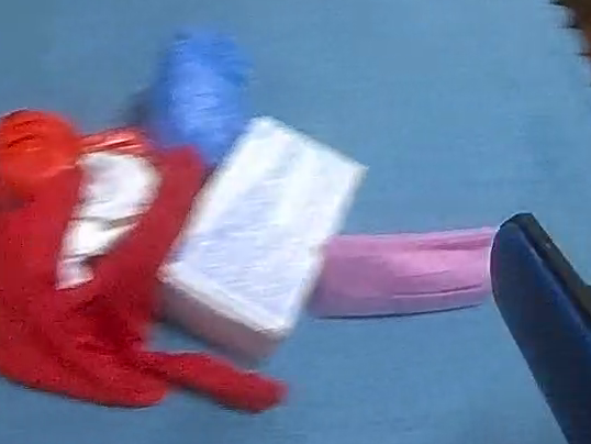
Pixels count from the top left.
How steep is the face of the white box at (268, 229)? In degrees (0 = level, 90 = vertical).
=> 16 degrees
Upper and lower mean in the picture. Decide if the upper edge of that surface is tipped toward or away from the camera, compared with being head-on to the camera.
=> away
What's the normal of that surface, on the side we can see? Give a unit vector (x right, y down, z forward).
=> x=0.34, y=-0.56, z=-0.75
